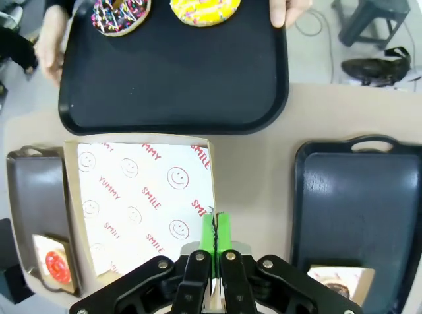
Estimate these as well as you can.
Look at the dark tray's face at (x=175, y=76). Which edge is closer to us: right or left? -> the right edge
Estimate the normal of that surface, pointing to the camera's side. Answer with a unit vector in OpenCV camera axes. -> x=-0.19, y=0.06, z=-0.98
